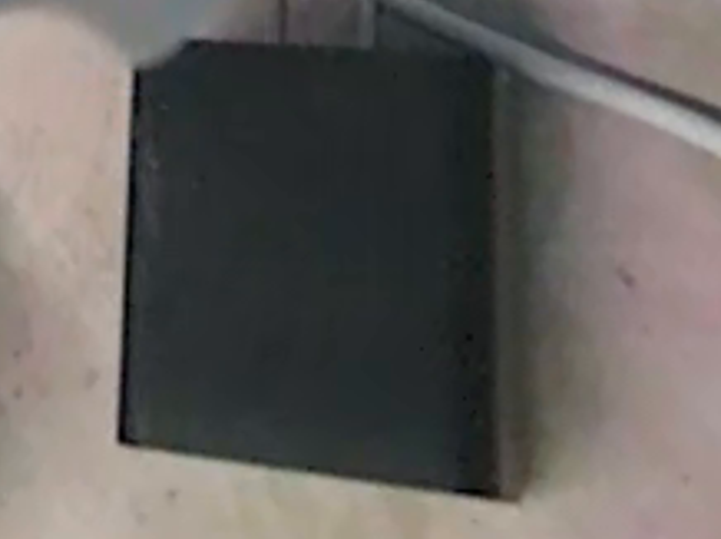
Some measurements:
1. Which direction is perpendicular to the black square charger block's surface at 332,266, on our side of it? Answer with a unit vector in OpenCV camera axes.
(-0.17, -0.11, -0.98)
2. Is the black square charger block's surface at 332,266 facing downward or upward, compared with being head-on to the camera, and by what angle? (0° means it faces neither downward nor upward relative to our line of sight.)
Upward by 6°
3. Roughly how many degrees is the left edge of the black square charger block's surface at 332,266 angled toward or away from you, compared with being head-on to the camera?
Away from me by 10°
